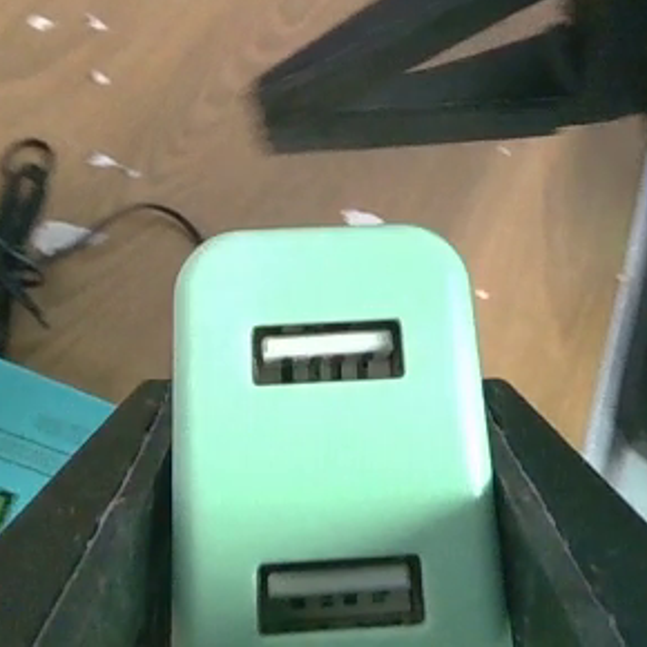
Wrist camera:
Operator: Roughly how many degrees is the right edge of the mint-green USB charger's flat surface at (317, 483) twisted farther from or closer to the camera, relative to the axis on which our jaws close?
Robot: Farther by 2°.
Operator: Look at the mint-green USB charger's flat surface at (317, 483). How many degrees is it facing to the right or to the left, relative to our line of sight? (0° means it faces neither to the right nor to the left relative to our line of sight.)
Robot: Right by 2°.
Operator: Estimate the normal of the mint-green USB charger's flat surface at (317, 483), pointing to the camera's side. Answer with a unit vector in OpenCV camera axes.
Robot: (0.03, 0.03, -1.00)
